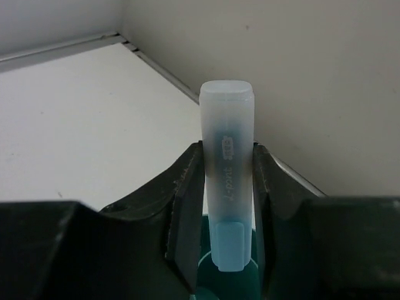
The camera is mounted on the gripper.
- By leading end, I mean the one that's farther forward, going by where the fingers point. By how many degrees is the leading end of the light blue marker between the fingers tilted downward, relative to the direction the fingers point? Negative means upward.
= -65
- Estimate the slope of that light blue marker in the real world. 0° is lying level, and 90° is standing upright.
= 63°
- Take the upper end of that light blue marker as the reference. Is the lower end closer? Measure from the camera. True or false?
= False
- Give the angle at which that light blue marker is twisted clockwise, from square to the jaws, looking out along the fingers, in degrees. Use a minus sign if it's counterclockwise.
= 0
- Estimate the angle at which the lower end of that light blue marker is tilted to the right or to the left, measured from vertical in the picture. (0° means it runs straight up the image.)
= Right by 2°
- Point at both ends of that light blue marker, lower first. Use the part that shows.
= [231, 271] and [226, 80]
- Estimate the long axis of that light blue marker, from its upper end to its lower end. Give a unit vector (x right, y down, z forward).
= x=0.07, y=0.85, z=0.52
